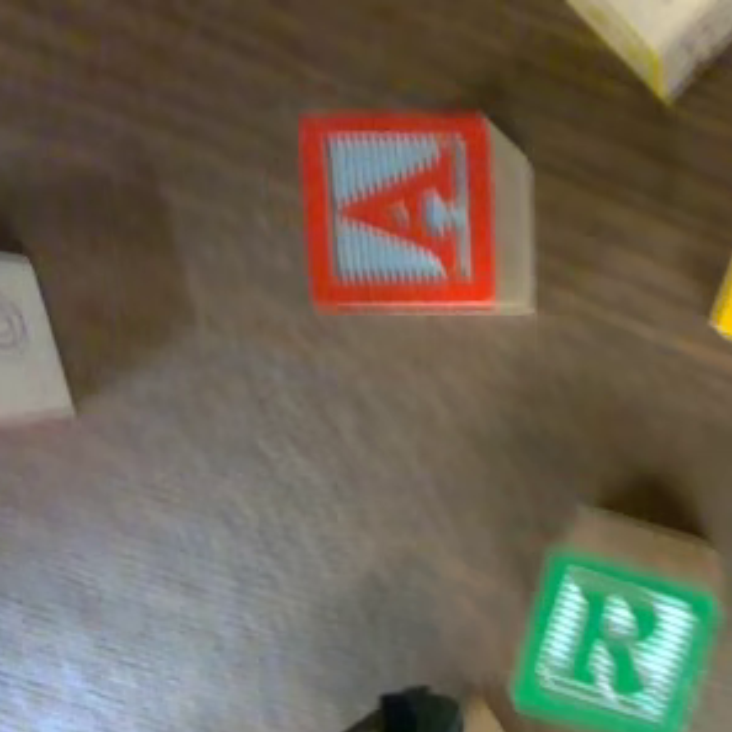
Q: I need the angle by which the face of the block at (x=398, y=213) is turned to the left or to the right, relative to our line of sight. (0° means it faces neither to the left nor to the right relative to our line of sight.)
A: left by 21 deg
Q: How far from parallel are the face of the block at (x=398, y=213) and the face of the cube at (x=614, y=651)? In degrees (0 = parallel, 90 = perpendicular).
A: 2 deg
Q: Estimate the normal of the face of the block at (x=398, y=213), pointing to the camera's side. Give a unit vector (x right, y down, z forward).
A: x=-0.39, y=0.03, z=-0.92
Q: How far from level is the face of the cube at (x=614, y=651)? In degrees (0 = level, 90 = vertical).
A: 1 deg
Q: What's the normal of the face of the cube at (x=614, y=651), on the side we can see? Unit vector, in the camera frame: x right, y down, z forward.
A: x=-0.40, y=0.06, z=-0.92
